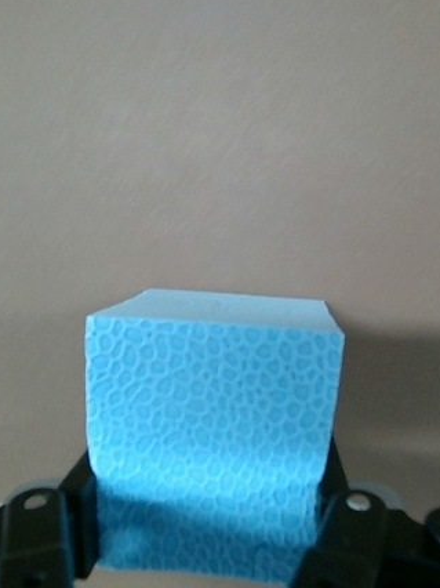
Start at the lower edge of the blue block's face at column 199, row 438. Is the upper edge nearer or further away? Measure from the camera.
nearer

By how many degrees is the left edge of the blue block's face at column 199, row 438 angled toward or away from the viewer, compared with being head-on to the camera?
away by 8°

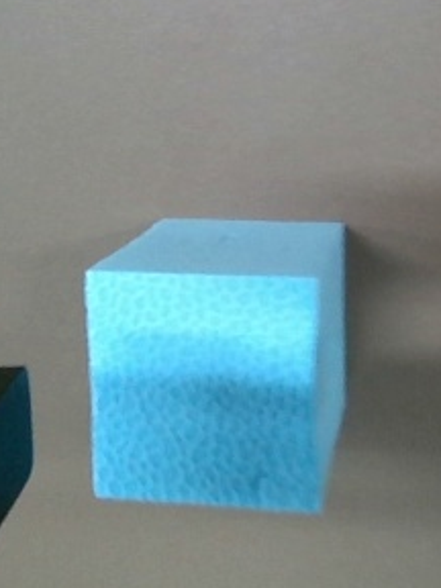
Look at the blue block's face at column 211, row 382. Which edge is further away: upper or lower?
lower

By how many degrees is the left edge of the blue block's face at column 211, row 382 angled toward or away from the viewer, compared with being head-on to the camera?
away by 17°

